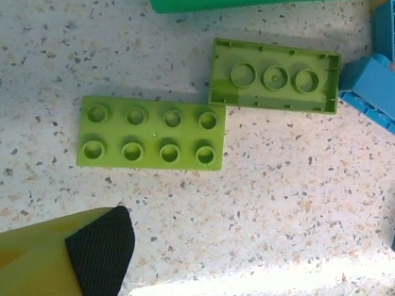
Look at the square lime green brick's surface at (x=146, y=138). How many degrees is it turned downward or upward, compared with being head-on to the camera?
down by 4 degrees
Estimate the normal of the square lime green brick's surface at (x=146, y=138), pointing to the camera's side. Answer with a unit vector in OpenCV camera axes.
(-0.02, 0.10, -0.99)
